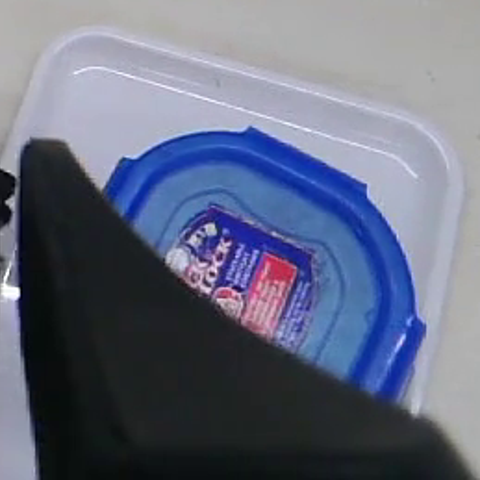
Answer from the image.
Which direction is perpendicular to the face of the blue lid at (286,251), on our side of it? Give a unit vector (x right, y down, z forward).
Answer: [0.09, -0.16, -0.98]
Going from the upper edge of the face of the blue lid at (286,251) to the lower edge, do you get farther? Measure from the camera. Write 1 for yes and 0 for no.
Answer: 0
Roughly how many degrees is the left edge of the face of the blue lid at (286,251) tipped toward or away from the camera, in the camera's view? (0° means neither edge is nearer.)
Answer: Toward the camera by 7 degrees.
